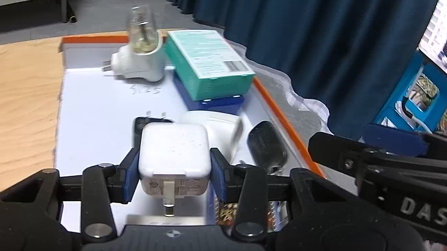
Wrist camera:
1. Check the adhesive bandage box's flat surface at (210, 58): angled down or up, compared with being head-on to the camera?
up
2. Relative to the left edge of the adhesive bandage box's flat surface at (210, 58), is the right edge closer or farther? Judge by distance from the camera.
farther
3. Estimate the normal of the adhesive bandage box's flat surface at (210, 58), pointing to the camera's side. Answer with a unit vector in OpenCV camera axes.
(0.29, -0.65, -0.71)
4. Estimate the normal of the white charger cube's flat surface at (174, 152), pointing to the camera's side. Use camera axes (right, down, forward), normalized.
(0.13, -0.69, -0.72)
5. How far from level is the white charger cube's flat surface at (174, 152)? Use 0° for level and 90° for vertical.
8 degrees
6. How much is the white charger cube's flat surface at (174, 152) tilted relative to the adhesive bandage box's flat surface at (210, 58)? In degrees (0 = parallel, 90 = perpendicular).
9 degrees
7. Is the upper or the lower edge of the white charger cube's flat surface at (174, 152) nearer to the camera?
lower
